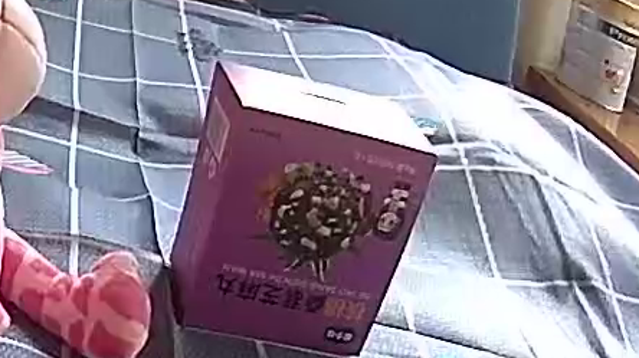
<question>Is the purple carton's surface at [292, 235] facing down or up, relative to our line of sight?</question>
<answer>Down.</answer>
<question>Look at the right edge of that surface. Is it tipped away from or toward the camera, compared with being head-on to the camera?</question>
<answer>Away.</answer>
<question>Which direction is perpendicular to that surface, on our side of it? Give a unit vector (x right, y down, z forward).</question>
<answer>x=0.25, y=0.43, z=-0.87</answer>
